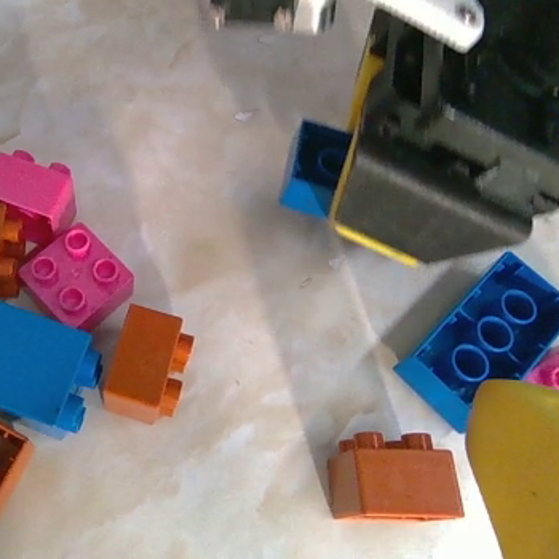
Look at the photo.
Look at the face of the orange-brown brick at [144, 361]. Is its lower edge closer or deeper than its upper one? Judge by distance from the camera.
closer
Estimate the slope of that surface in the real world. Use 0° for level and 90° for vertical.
1°
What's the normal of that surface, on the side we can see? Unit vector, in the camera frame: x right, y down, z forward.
x=0.21, y=-0.37, z=-0.90
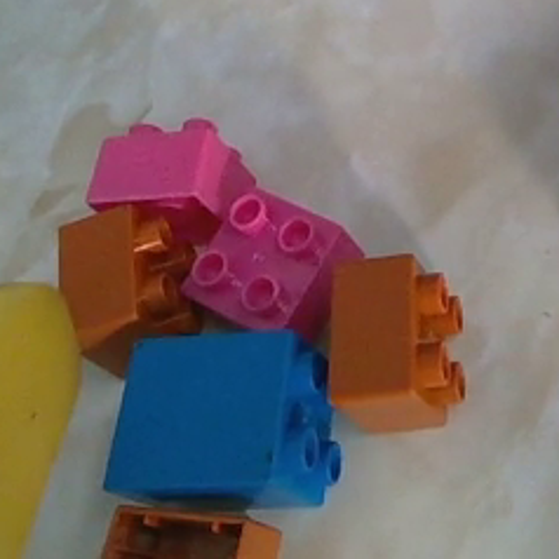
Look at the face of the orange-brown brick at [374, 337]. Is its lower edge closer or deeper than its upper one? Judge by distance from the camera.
closer
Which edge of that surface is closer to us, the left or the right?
the right edge
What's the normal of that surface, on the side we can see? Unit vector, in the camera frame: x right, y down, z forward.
x=-0.40, y=-0.34, z=-0.85
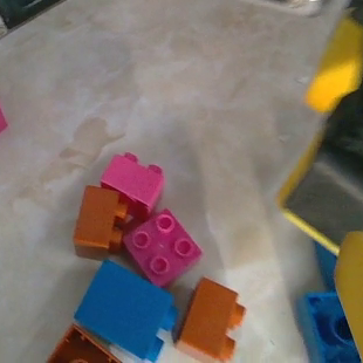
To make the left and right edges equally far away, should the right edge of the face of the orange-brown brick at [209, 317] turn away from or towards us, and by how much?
turn it towards us by 7°
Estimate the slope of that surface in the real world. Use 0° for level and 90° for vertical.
2°
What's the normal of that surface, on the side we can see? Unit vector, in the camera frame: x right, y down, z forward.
x=0.07, y=-0.41, z=-0.91
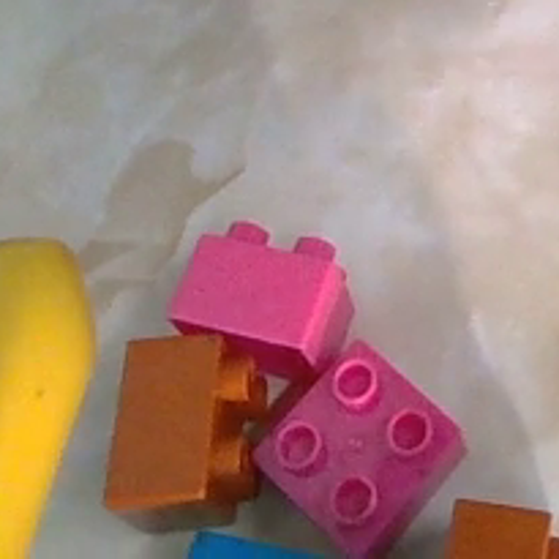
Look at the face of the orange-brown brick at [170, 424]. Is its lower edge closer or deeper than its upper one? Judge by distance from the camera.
closer
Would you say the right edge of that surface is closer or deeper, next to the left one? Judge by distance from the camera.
closer
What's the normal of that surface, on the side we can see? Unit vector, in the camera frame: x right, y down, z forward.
x=-0.20, y=-0.32, z=-0.92
